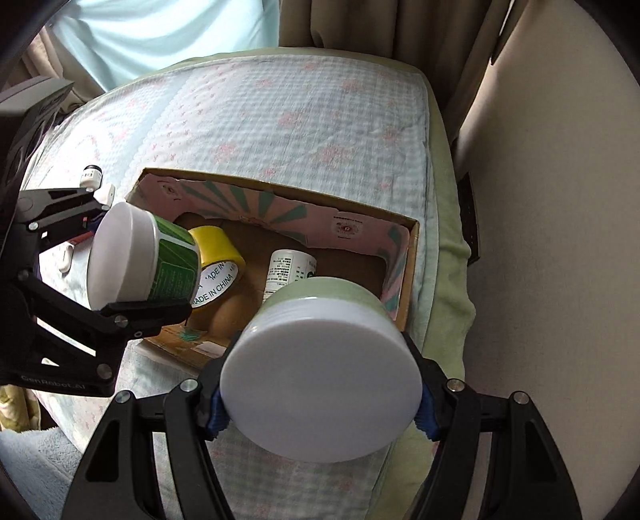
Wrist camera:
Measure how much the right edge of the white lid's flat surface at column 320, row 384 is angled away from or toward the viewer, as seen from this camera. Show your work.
Normal (right, down, forward): x=-0.01, y=0.09, z=-1.00
Result: 1 degree toward
